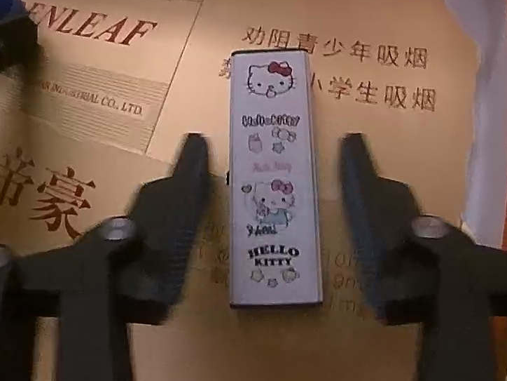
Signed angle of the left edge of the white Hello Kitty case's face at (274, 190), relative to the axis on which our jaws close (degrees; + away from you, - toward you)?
6
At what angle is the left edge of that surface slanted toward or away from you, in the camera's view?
Away from me by 7°
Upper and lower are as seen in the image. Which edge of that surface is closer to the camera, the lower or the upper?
The lower edge
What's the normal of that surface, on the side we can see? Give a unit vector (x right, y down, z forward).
(-0.16, -0.21, -0.96)
